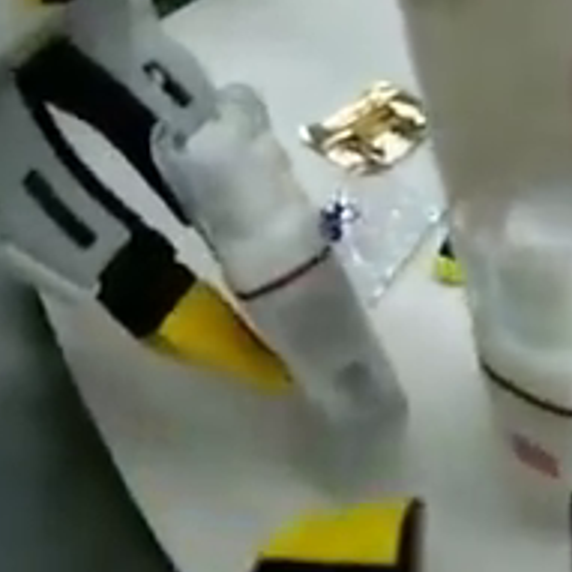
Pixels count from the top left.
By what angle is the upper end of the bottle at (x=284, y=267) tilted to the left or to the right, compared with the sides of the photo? to the left by 29°
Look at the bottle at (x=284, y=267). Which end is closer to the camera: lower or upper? the upper end
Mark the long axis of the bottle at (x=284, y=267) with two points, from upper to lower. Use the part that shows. (x=199, y=100) and (x=381, y=428)
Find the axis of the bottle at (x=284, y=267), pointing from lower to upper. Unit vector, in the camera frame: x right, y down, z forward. x=-0.39, y=-0.67, z=-0.64
